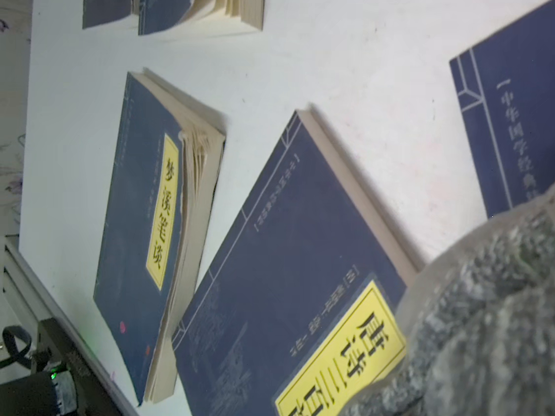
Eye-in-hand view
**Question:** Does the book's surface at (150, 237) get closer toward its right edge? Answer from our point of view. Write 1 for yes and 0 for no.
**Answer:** 1

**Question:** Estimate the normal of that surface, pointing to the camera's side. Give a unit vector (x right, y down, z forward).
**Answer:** x=-0.86, y=0.04, z=-0.51

